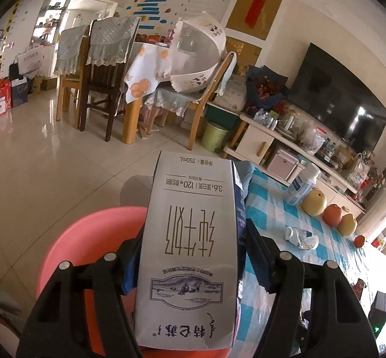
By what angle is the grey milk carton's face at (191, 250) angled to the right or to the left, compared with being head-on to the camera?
4° to the right
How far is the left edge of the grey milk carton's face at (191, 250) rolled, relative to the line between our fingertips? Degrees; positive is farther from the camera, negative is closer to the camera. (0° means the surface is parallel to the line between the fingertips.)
-5
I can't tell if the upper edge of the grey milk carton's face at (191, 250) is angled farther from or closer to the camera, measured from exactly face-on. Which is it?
Farther from the camera
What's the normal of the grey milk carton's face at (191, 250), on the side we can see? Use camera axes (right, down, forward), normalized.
(0.08, -0.57, -0.81)
